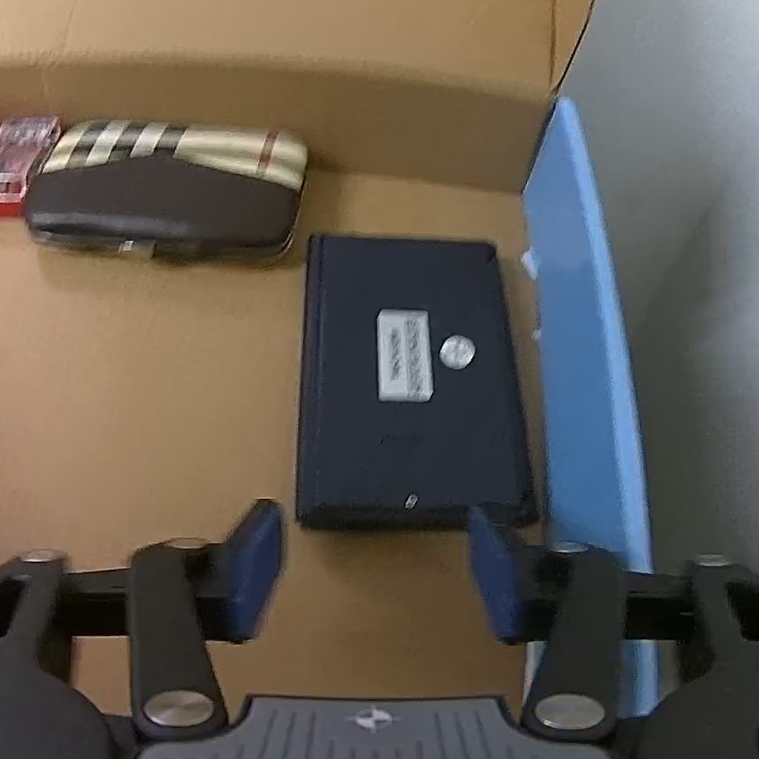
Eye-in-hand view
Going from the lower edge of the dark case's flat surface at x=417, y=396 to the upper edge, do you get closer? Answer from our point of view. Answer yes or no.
no
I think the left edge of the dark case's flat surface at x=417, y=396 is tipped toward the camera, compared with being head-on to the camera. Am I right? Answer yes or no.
yes
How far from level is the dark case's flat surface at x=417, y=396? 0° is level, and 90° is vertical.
1°
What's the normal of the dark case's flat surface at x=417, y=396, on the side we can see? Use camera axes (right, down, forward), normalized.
[0.09, -0.50, -0.86]
